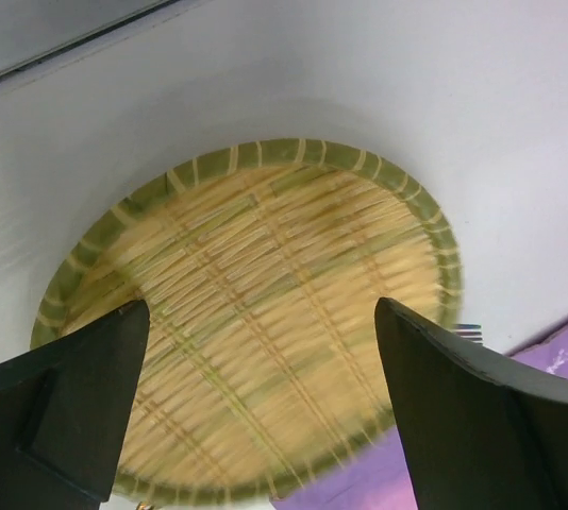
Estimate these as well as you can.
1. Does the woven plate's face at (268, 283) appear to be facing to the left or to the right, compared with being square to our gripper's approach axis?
To the right
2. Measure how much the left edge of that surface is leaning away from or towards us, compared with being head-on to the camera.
Towards us by 24°
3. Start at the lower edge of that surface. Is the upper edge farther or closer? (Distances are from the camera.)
Closer
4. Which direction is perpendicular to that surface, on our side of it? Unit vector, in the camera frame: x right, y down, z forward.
(0.38, 0.47, -0.80)
